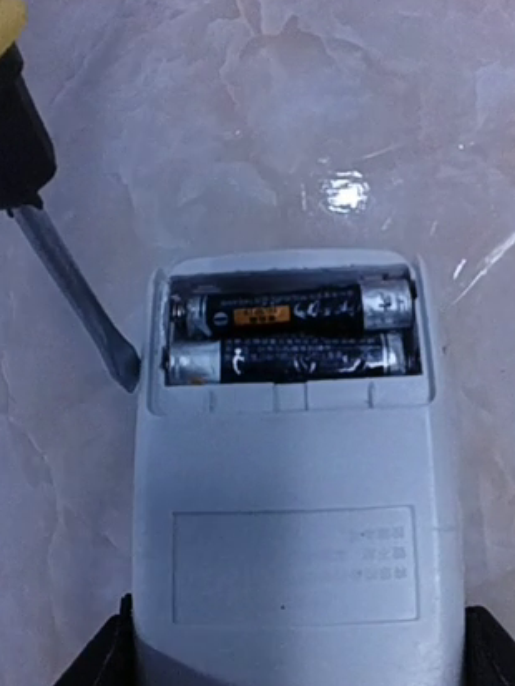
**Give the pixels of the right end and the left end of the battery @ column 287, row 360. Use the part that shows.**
column 407, row 356 and column 166, row 363

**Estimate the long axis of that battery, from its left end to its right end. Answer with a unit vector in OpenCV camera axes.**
[1.00, -0.03, -0.09]

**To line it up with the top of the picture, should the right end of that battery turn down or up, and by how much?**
Turn it down by 1°

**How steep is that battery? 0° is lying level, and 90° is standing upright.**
14°

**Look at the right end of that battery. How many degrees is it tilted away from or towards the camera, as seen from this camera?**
Towards by 3°

